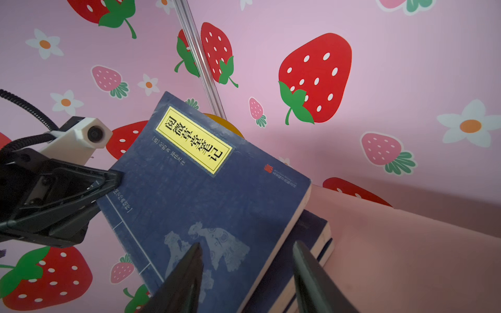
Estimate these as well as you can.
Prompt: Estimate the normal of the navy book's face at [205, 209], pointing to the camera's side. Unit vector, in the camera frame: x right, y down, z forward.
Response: (-0.20, -0.46, -0.87)

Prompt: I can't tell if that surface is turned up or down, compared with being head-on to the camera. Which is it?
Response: Up.

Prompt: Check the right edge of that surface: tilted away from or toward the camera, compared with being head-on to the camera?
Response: Toward.

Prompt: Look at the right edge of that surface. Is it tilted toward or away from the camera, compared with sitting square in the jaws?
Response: Toward.

